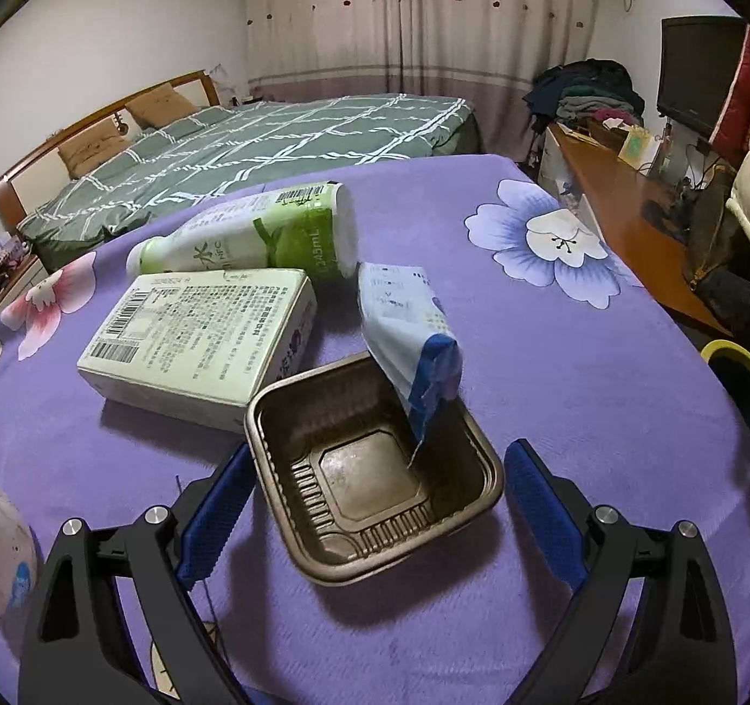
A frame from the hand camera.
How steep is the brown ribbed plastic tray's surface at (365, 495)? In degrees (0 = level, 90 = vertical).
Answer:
3 deg
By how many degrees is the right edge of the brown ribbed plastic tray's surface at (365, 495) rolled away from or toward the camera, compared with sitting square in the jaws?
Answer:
1 deg toward
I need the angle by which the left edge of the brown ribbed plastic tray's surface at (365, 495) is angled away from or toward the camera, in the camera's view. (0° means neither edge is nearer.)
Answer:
2 deg away
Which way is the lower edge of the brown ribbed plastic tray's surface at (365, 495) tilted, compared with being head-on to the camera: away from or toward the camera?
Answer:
toward
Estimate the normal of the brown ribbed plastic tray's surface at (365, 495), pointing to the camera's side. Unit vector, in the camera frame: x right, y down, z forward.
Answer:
[-0.01, -0.59, -0.81]
